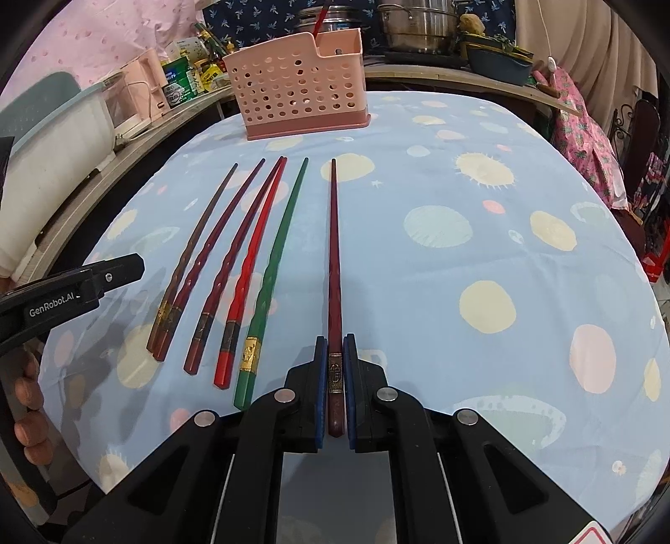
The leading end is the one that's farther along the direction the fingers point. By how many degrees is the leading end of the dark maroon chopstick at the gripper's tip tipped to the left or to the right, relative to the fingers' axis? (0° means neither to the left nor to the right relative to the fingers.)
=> left by 1 degree
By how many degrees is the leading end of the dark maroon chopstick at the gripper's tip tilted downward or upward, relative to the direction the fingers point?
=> up by 37 degrees
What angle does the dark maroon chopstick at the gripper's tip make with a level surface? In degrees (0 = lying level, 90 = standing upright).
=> 2 degrees
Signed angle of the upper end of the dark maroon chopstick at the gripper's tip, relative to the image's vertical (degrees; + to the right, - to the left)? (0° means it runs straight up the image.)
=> -1
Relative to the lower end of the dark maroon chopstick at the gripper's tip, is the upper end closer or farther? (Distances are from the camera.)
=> farther
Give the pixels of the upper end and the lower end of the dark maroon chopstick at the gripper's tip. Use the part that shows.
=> (333,158) and (336,437)
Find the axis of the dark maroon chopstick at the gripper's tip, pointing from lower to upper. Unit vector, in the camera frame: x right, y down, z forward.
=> x=-0.01, y=-0.76, z=0.65
